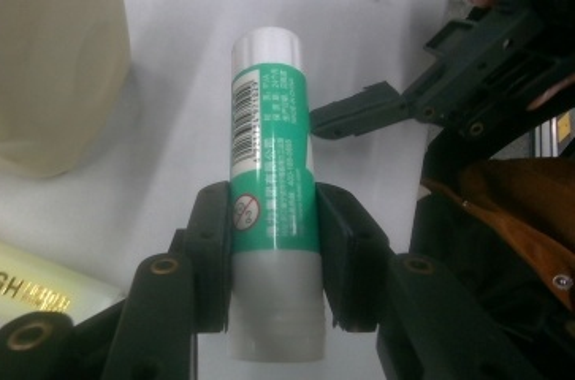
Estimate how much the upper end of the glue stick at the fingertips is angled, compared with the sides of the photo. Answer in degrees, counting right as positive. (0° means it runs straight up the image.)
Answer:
-3
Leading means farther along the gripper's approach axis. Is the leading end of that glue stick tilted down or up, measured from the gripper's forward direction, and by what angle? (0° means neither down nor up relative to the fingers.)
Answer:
Up by 55 degrees
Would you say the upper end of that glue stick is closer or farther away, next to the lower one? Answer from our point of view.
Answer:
Farther away
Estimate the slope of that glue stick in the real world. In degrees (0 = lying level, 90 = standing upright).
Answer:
0 degrees
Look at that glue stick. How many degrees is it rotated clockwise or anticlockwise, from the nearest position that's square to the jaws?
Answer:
Anticlockwise by 2 degrees
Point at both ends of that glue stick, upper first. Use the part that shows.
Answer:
(263, 28) and (282, 361)
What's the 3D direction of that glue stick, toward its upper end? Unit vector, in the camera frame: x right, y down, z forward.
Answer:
[-0.07, -0.95, 0.30]
